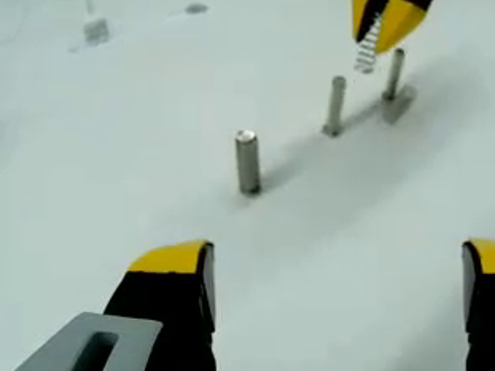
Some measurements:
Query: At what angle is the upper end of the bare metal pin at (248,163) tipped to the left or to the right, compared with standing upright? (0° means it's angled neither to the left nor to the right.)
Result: 0 degrees
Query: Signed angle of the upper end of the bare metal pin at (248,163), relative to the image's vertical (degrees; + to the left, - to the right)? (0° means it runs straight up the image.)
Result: 5
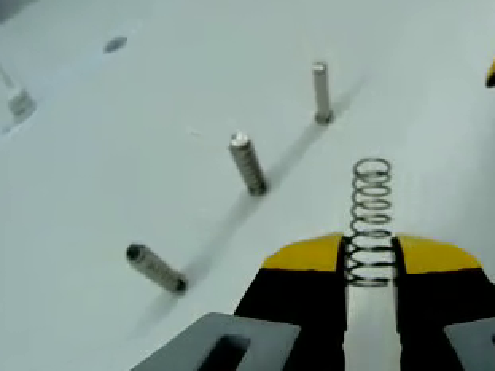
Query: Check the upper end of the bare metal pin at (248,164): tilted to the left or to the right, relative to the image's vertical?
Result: left
